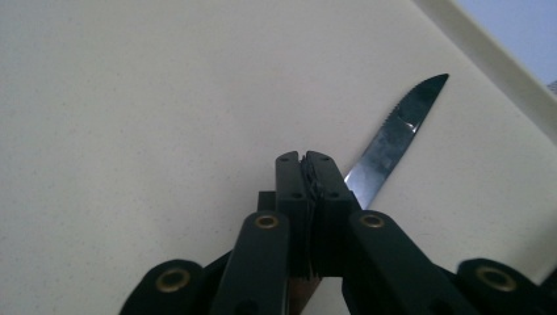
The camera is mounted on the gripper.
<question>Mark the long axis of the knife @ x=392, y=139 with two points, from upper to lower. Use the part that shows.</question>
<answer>x=437, y=69 and x=352, y=200</answer>
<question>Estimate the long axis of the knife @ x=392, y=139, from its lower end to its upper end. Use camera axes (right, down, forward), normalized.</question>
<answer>(0.60, -0.69, 0.41)</answer>
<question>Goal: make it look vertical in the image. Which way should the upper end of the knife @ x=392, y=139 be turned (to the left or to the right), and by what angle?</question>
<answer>turn it left by 33°</answer>
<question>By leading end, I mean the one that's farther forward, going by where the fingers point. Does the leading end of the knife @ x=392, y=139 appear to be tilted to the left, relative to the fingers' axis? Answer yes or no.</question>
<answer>no</answer>
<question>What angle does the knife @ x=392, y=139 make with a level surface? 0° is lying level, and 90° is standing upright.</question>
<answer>0°</answer>
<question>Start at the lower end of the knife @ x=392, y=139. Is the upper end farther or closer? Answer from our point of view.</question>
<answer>farther</answer>
